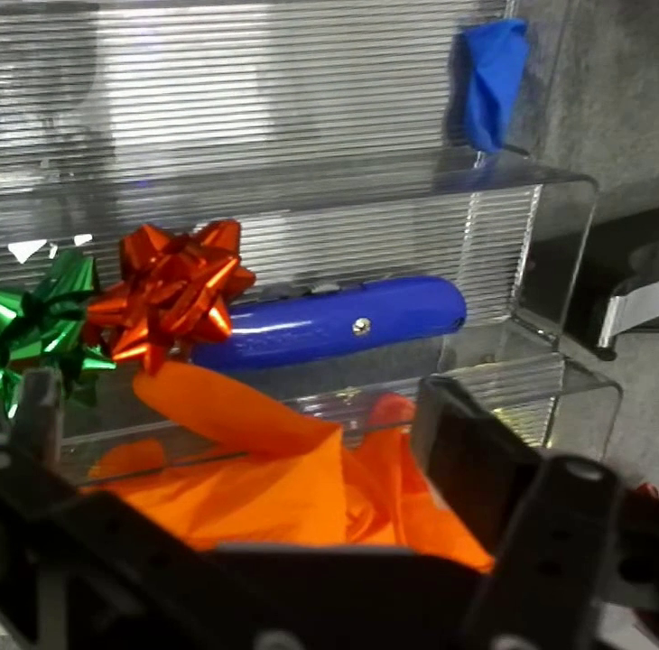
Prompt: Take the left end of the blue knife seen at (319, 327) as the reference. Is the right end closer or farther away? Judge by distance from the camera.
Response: farther away

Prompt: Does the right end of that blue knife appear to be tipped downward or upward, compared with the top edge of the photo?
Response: upward

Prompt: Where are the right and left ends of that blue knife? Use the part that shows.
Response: (462, 294) and (190, 356)

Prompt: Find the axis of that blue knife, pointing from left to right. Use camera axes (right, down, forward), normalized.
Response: (0.85, -0.20, 0.48)

